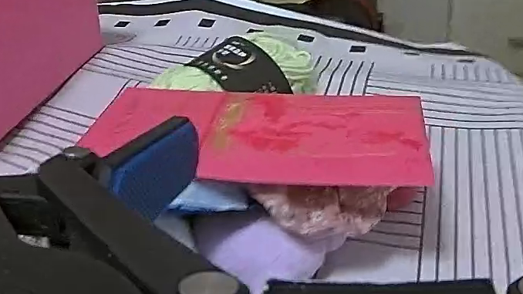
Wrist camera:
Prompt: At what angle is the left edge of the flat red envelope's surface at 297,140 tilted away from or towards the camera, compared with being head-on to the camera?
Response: 4 degrees away

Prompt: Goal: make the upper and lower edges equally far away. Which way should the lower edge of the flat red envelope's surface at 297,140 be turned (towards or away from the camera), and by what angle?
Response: turn it 58 degrees away from the camera

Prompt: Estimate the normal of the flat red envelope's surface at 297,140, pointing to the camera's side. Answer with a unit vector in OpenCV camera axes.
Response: x=-0.07, y=-0.84, z=-0.54

